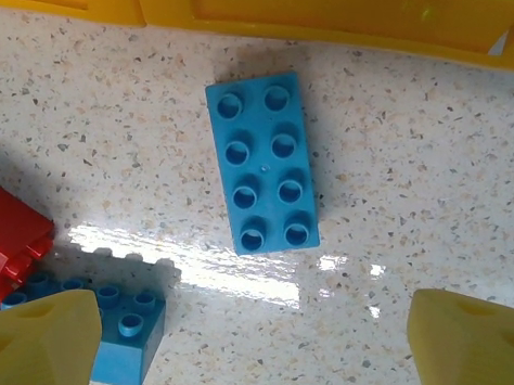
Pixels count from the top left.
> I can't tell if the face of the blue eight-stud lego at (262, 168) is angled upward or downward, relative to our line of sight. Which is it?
Downward
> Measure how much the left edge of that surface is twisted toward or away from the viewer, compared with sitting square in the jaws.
4° away from the viewer
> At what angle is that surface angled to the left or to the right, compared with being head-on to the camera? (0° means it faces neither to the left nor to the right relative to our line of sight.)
2° to the left
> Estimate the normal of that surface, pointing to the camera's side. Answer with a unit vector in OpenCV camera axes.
x=-0.05, y=0.29, z=-0.96
